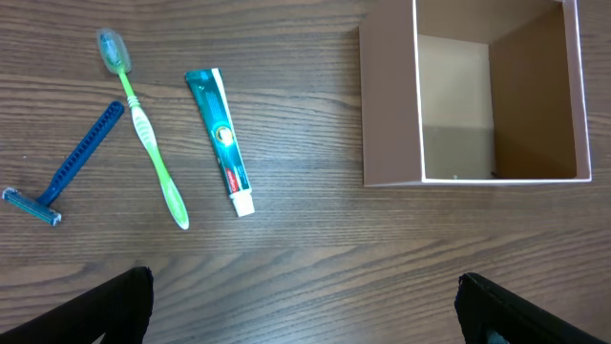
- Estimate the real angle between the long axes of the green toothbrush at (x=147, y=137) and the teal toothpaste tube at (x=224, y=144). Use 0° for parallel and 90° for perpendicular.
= 7°
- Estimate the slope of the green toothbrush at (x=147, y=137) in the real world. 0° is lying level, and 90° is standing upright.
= 0°
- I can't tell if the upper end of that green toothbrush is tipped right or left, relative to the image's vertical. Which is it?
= Left
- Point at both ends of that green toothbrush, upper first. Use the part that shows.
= (x=104, y=28) and (x=185, y=229)
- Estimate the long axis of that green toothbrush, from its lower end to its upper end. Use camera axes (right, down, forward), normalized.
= [-0.37, -0.93, -0.02]
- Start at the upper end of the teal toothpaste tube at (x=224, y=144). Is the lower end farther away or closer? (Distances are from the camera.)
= Closer
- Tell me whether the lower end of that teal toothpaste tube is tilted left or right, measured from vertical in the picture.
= Right
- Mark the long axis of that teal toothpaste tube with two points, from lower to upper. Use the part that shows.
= (x=246, y=215) and (x=201, y=69)
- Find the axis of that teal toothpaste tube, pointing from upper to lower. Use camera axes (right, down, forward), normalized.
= [0.31, 0.95, -0.08]
